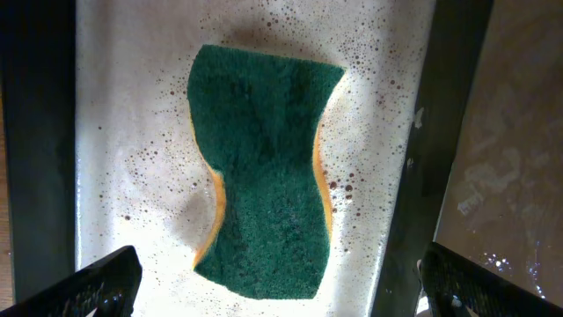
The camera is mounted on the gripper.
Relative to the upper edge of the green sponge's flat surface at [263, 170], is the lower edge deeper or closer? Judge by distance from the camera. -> Deeper
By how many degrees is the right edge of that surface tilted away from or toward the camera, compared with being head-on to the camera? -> 0 deg
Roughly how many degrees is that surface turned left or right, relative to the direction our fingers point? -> Right by 4 deg
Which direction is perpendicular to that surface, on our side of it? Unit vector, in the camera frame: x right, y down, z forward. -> (0.06, 0.20, -0.98)
